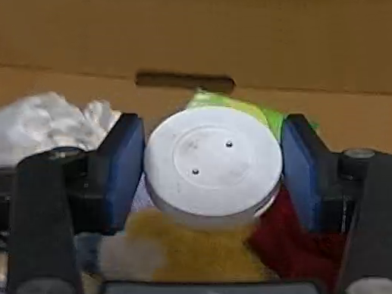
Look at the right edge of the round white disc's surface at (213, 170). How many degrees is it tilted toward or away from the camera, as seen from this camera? toward the camera by 1°
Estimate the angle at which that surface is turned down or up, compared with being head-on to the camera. up by 24°
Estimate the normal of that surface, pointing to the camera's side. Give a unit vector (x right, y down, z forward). (-0.04, -0.44, -0.90)
